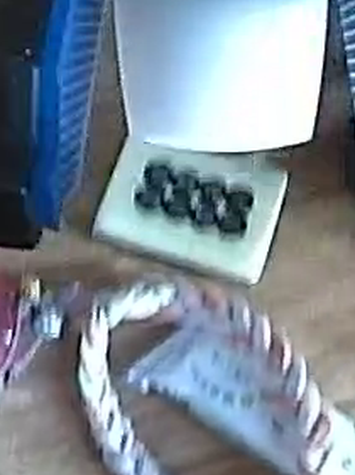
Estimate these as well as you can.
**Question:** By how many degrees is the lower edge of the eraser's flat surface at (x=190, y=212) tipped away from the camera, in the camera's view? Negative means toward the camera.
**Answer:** -15

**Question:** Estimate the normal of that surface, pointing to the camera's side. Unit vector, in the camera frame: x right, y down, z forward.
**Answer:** [0.13, -0.23, -0.96]

